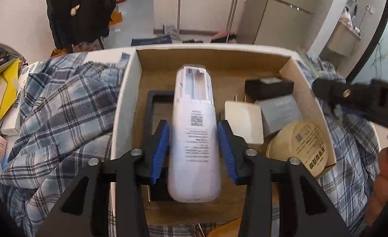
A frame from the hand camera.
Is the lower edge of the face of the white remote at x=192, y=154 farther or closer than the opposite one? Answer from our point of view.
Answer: closer
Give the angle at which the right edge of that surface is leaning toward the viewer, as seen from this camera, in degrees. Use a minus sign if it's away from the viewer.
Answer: -7
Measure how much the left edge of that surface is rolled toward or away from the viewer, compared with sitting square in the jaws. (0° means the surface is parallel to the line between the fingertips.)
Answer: 7° toward the viewer
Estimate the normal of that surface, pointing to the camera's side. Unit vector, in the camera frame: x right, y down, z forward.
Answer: (0.13, -0.47, -0.87)
